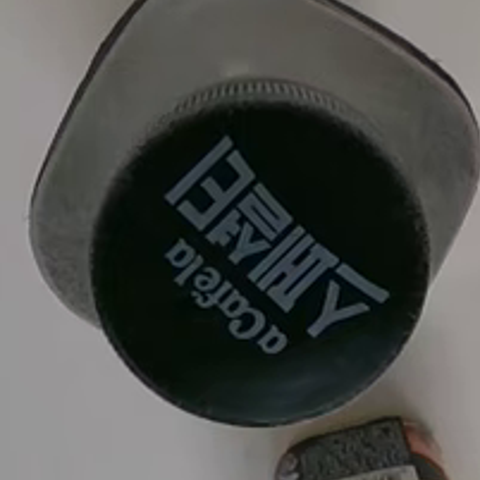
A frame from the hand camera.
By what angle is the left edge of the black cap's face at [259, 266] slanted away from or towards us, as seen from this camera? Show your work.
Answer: Normal (right, down, forward): (-0.02, 0.23, -0.97)
Result: 0°
